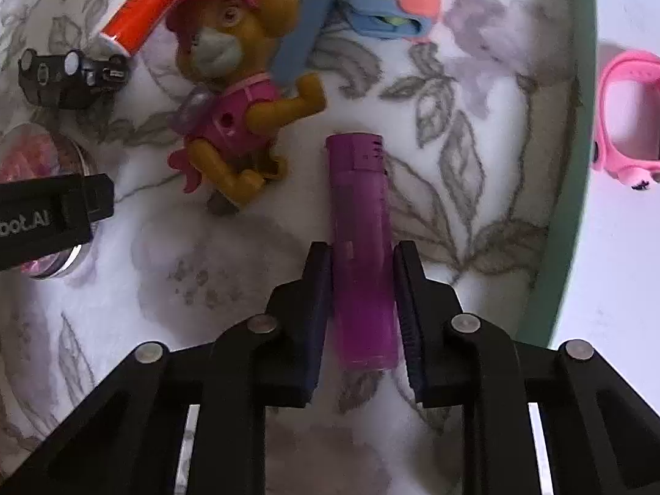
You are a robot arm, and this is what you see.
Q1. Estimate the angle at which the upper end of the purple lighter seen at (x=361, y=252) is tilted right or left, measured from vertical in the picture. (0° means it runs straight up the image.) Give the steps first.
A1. Ends: upper (x=352, y=132); lower (x=370, y=370)
Result: 4° left

